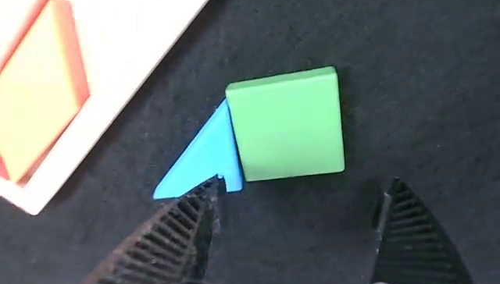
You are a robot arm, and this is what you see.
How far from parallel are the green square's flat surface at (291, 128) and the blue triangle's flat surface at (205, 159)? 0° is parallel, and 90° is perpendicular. 4°
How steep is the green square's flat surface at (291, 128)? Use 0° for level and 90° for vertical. 2°
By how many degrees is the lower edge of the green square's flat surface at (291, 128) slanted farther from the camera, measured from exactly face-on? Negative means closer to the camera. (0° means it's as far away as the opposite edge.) 26
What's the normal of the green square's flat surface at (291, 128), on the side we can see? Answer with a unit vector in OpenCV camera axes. x=-0.07, y=0.47, z=-0.88
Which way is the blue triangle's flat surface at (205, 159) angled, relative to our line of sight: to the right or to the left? To the left
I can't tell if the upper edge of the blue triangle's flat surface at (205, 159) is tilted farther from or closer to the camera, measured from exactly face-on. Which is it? Closer to the camera
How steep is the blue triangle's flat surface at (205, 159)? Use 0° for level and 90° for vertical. 5°
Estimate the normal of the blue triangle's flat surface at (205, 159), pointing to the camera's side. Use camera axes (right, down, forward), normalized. x=-0.13, y=0.45, z=-0.88
